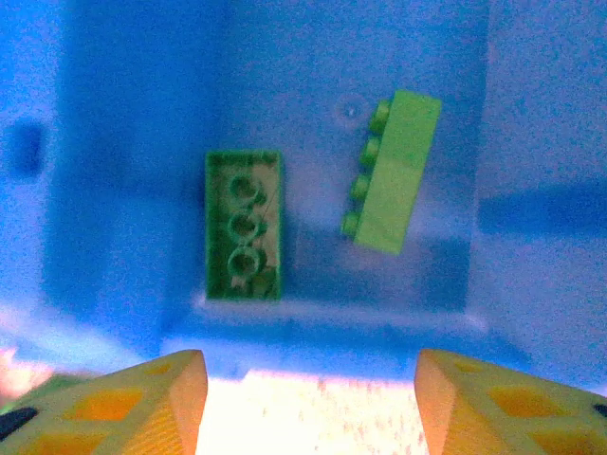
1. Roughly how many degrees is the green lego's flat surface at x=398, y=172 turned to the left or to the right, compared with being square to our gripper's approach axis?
0°
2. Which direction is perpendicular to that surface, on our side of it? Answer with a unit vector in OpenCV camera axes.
x=-0.01, y=-0.01, z=-1.00
